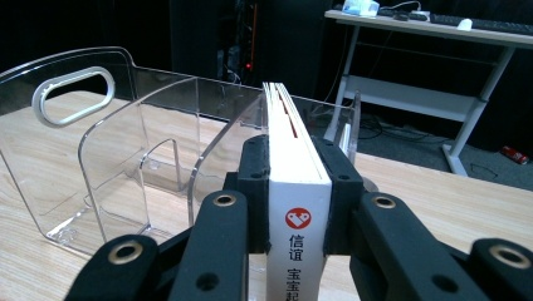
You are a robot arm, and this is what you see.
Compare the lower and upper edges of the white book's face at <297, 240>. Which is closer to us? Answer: upper
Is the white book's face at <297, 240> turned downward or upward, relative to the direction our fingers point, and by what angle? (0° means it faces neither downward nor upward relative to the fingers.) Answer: down by 4°
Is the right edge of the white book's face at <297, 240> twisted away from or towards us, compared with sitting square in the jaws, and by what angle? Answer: away by 1°
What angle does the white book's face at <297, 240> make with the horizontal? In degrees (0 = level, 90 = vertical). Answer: 79°
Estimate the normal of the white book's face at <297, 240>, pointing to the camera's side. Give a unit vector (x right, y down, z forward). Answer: [0.02, 0.38, -0.93]
